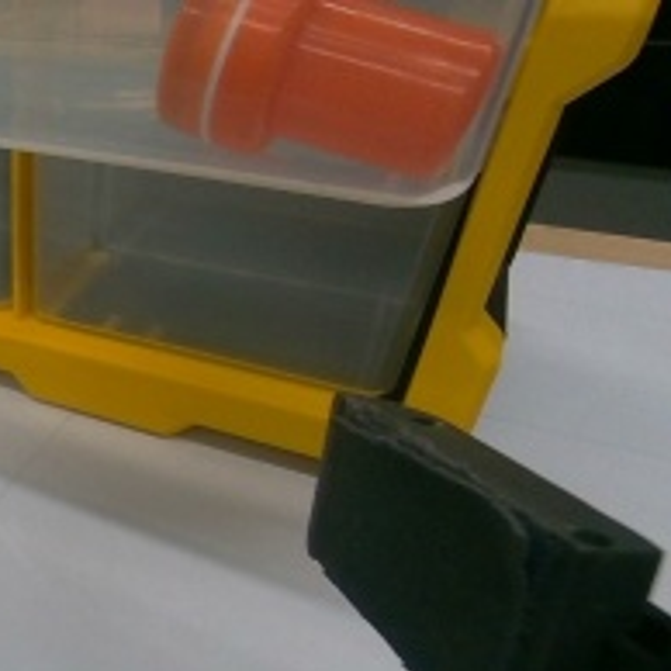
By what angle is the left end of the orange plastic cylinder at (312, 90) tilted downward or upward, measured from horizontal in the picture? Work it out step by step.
Ends: left (161, 74); right (483, 108)
Result: 6° upward.
